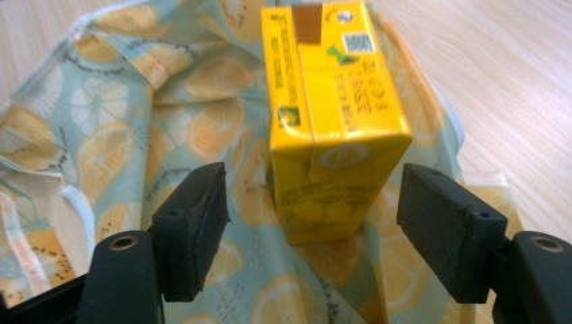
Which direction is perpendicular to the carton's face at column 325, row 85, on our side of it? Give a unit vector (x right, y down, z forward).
(-0.02, -0.45, -0.89)
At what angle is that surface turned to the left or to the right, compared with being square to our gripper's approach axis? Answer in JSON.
{"direction": "left", "degrees": 3}
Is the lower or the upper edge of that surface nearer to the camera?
Lower
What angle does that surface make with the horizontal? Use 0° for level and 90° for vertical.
3 deg
